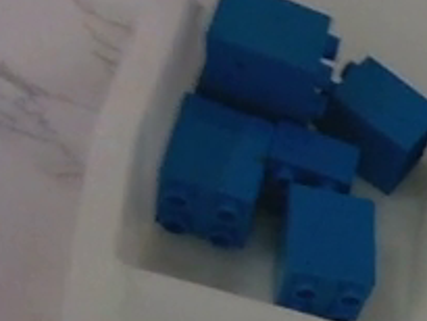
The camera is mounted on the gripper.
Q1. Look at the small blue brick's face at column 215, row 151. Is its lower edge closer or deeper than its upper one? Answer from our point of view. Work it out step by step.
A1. Normal (right, down, forward): x=0.12, y=-0.59, z=-0.80
Result: closer

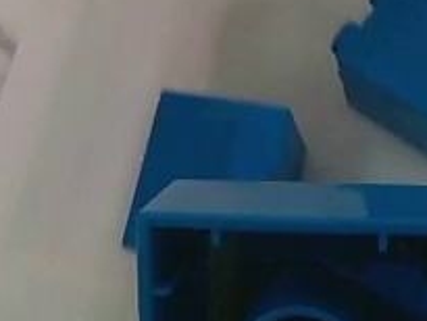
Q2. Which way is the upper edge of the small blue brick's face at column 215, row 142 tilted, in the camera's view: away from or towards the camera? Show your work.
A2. Normal (right, down, forward): x=-0.24, y=-0.27, z=-0.93
Result: away

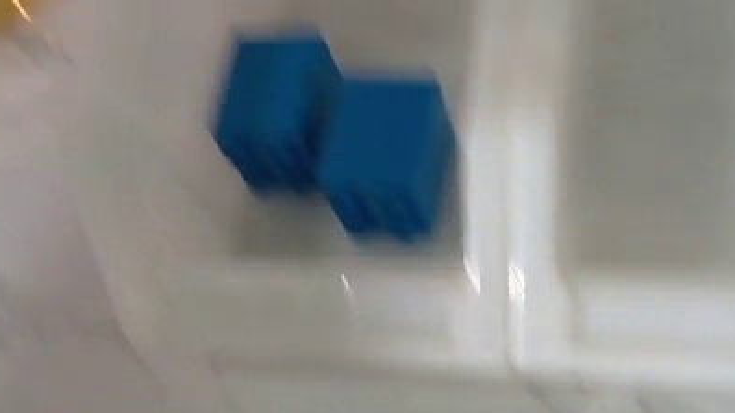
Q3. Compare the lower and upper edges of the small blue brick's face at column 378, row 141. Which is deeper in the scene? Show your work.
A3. Normal (right, down, forward): x=-0.28, y=-0.51, z=-0.82
Result: upper

